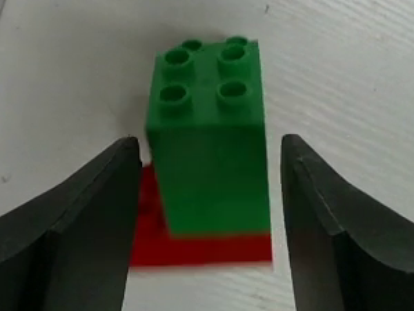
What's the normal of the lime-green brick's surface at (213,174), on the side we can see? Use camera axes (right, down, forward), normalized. [0.00, 0.66, -0.75]
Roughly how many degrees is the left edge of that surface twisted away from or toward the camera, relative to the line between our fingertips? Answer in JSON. {"direction": "toward", "degrees": 2}
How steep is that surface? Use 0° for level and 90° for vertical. 23 degrees
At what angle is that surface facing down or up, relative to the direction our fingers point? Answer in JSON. {"direction": "up", "degrees": 17}
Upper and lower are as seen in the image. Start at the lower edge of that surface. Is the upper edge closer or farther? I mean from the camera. closer
